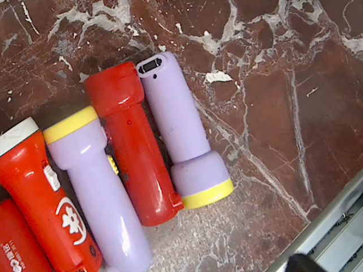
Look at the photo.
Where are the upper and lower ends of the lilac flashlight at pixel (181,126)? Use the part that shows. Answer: (154,55) and (210,203)
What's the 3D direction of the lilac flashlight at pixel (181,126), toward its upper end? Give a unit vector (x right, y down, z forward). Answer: [-0.35, -0.93, 0.01]
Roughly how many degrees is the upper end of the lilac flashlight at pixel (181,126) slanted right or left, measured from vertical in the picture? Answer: left by 21 deg
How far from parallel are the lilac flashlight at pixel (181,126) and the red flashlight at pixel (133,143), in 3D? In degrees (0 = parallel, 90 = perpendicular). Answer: 9 deg
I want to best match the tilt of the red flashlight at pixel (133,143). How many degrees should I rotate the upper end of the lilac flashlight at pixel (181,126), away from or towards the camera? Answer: turn it towards the camera by 9 deg
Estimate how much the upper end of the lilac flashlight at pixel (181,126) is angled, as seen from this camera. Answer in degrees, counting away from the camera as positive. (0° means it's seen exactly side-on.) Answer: 2
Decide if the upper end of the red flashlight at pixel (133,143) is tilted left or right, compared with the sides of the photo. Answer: left
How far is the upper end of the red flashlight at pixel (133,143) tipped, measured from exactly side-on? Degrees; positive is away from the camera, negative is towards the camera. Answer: -8
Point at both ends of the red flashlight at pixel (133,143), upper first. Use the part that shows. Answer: (106,69) and (162,223)
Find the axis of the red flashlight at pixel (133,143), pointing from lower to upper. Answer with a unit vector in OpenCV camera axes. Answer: [-0.35, -0.92, -0.15]
